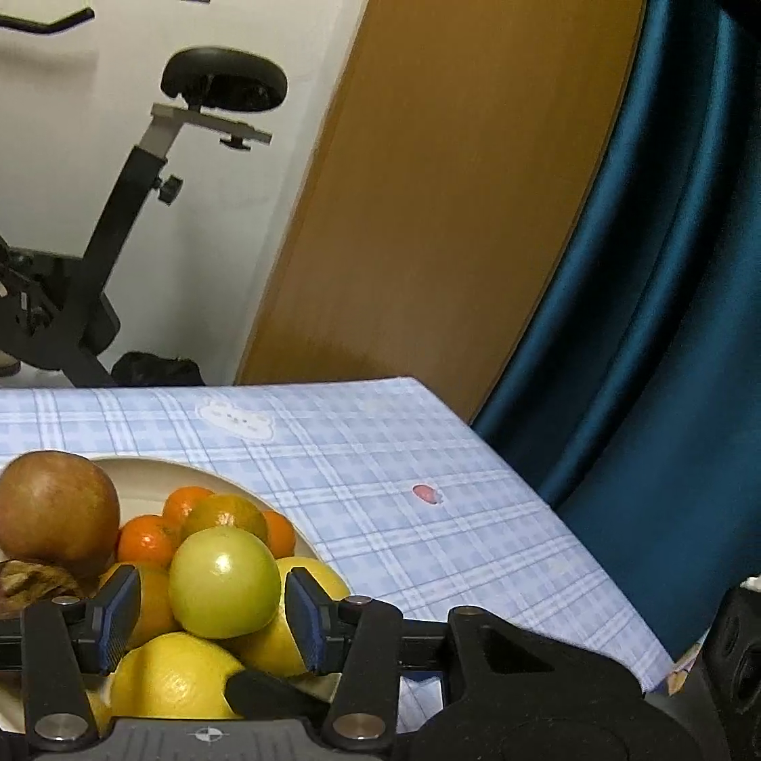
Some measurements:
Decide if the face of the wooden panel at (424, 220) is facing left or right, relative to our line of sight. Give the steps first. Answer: Normal (right, down, forward): (0.16, 0.48, -0.86)
Result: right
